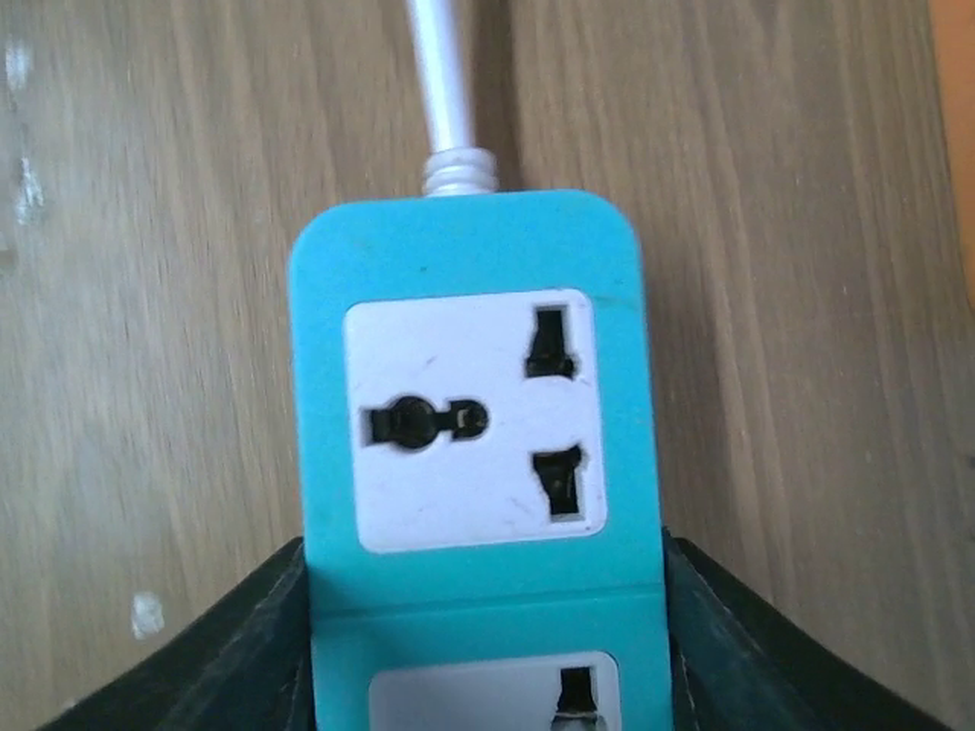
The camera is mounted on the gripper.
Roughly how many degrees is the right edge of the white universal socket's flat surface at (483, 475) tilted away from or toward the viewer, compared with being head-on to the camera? 1° away.
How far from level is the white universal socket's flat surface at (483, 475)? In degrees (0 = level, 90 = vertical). 1°.
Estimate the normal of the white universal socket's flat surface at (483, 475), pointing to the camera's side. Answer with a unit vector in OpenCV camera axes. [0.02, -0.06, -1.00]
